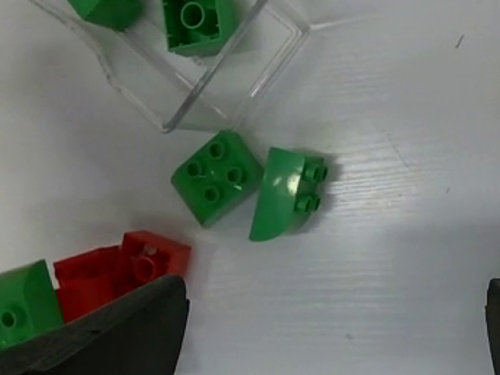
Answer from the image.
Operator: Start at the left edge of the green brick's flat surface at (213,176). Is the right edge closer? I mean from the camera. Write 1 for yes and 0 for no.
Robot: 1
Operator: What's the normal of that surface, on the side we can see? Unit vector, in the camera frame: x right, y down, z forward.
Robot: [-0.41, 0.04, -0.91]
